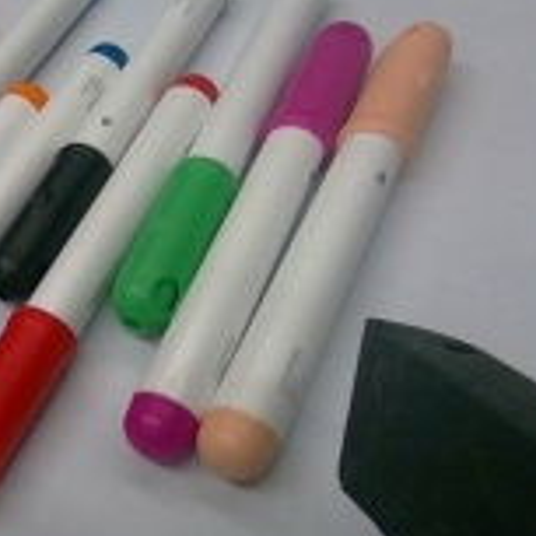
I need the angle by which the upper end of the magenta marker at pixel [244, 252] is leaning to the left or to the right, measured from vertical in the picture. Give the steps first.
Ends: upper [352, 24]; lower [146, 457]
Result: Right by 25°.

